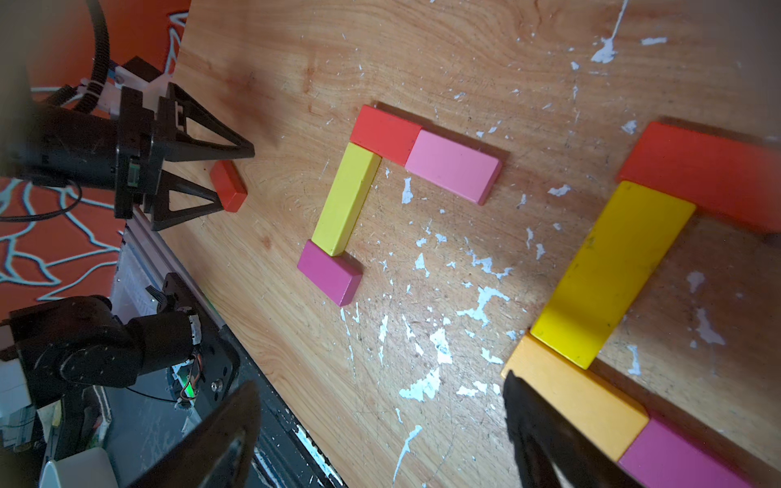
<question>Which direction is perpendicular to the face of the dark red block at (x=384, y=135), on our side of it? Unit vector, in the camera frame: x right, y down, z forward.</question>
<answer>(-0.49, -0.03, -0.87)</answer>
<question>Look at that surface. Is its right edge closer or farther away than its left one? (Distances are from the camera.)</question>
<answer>Closer.</answer>
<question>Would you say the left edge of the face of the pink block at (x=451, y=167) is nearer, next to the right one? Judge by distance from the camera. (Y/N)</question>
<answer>N</answer>
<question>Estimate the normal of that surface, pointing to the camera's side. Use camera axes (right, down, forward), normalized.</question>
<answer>(-0.49, -0.03, -0.87)</answer>
